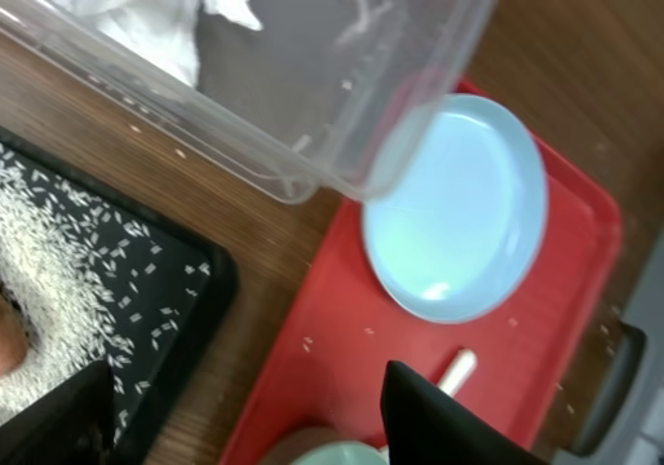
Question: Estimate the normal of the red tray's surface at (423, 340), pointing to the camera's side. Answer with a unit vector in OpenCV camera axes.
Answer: x=0.48, y=0.11, z=-0.87

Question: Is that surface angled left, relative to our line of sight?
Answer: no

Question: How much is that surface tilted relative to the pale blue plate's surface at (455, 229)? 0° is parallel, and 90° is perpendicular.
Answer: 1°

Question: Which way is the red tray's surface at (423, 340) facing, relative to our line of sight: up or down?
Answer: down

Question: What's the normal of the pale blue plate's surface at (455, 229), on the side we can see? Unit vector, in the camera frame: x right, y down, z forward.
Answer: x=0.47, y=0.12, z=-0.88

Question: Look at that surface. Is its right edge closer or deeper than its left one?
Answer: deeper

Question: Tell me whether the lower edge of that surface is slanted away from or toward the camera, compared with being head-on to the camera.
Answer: away from the camera

